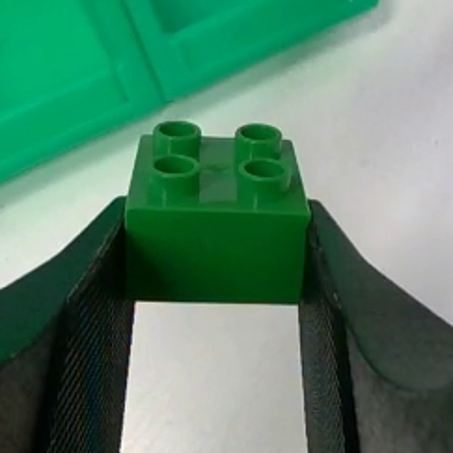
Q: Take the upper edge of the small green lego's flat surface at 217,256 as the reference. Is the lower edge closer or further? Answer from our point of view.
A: Further
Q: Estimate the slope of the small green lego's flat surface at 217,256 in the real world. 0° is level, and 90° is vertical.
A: 46°
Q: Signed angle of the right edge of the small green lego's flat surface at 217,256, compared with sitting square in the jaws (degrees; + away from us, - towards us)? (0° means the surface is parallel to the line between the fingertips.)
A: 3
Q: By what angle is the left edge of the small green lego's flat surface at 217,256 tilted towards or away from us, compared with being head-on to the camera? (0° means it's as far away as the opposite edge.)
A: Towards us by 1°
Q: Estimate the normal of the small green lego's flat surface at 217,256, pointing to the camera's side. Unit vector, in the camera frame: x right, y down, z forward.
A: x=0.02, y=0.44, z=-0.90
